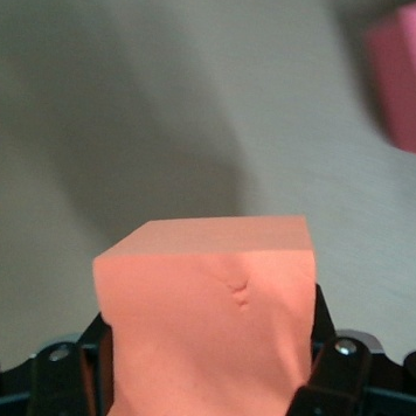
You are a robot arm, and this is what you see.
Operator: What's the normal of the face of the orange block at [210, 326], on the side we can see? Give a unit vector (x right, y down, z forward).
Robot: (-0.16, 0.22, -0.96)
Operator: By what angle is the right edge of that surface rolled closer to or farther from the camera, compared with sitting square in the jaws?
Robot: Closer to the camera by 5 degrees.
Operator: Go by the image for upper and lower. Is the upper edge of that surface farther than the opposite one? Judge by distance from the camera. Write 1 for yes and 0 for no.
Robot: 0
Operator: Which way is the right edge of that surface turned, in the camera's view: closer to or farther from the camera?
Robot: Closer to the camera.
